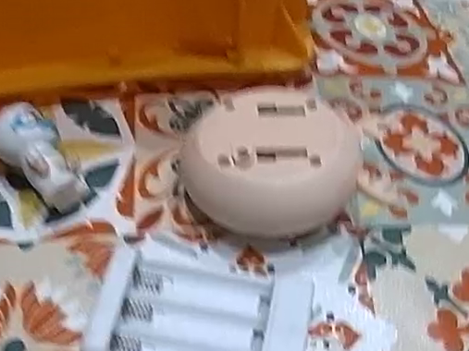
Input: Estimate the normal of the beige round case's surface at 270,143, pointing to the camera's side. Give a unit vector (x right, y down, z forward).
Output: (-0.08, -0.69, -0.72)
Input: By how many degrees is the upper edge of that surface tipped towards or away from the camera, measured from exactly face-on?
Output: 47° away
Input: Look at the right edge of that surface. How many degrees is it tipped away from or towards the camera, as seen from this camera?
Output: 2° towards
